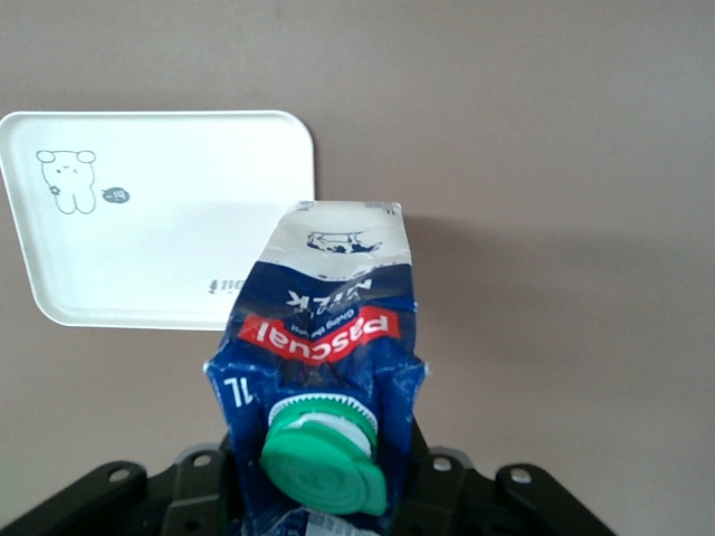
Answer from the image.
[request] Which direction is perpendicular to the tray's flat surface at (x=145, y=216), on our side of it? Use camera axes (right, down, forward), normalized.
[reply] (-0.07, 0.30, -0.95)
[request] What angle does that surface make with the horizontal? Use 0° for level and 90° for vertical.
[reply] 0 degrees
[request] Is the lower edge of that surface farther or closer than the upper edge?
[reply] farther
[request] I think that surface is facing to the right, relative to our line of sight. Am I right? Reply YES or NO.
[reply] NO
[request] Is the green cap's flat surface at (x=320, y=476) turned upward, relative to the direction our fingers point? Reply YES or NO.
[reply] NO
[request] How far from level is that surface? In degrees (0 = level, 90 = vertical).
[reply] 10 degrees
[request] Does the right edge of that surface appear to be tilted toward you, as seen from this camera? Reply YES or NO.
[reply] YES
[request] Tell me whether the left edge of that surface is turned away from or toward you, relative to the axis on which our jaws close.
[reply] away from me
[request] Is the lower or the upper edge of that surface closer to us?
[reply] the upper edge
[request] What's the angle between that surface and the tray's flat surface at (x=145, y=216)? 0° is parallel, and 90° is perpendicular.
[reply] 10 degrees
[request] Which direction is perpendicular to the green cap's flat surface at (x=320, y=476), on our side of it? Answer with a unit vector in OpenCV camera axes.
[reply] (-0.22, 0.38, -0.90)
